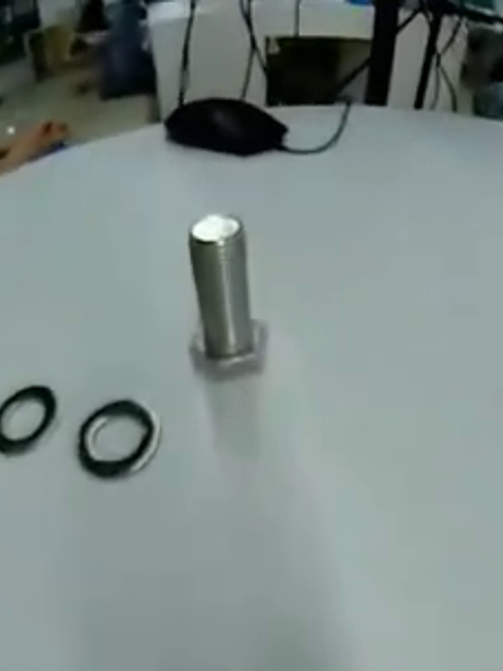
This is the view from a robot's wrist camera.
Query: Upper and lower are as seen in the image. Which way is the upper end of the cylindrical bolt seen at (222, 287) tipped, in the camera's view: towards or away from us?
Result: Towards.
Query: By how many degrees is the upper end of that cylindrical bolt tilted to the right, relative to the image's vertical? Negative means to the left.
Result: -6
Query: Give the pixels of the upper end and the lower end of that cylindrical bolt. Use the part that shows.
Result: (214, 214) and (230, 360)
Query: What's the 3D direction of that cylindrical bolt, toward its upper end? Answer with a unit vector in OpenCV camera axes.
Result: (-0.04, -0.72, -0.69)
